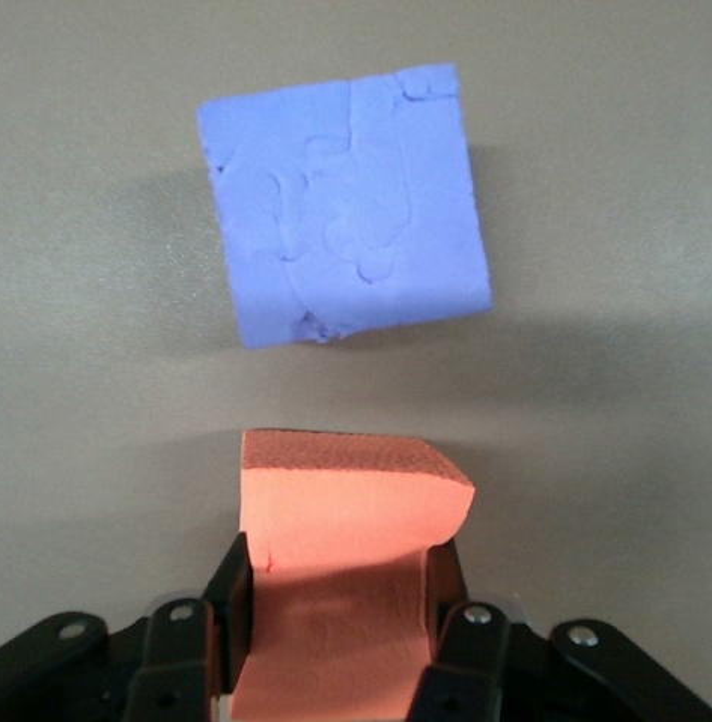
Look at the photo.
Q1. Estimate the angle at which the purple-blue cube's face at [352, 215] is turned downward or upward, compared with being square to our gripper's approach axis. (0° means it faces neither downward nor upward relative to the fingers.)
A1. Upward by 1°.

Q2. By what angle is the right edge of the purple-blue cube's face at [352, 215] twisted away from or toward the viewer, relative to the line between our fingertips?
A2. Away from the viewer by 5°.

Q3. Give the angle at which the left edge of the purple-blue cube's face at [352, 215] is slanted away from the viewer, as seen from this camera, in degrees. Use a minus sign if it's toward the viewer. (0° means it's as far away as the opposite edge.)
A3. -3

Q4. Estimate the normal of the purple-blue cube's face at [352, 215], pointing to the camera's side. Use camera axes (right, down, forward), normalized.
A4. (0.05, 0.06, -1.00)

